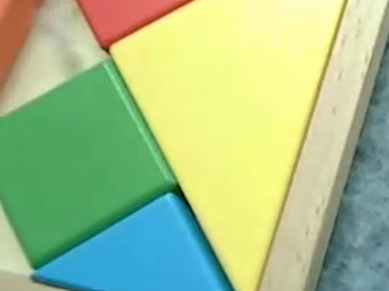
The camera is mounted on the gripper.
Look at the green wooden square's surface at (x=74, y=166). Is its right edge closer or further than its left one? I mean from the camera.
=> Closer
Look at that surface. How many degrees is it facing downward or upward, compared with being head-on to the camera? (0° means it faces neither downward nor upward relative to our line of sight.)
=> Up by 16°
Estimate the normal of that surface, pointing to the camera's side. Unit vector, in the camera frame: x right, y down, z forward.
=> x=-0.39, y=-0.26, z=-0.88
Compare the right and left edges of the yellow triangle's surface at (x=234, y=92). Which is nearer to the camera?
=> Right
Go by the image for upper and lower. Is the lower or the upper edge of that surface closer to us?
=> Lower
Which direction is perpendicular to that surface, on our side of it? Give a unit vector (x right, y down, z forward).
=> x=-0.38, y=-0.26, z=-0.89
